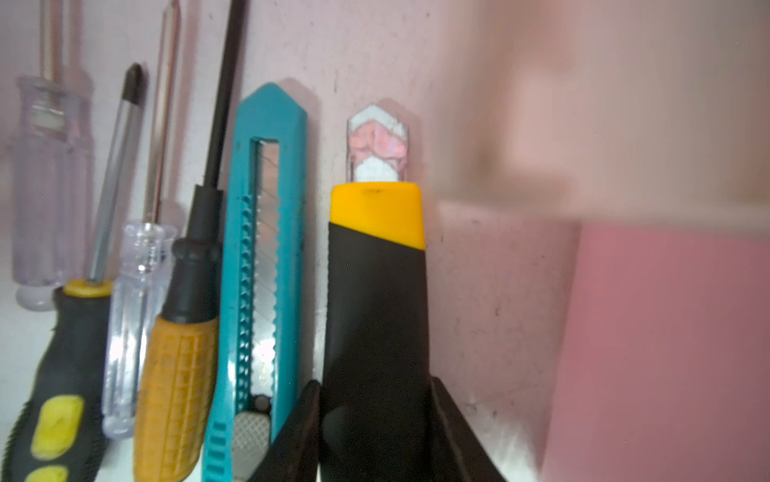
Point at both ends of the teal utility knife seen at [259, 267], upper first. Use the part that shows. [272, 83] and [246, 479]
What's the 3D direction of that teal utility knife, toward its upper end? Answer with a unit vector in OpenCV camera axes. (0.09, -0.99, -0.05)
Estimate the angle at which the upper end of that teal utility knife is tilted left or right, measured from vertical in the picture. 4° right
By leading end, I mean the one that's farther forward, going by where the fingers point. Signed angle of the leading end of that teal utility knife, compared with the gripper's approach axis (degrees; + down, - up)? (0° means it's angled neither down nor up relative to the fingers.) -66
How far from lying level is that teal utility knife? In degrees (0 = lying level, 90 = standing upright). 3°
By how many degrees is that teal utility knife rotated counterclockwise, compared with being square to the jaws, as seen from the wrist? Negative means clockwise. -6
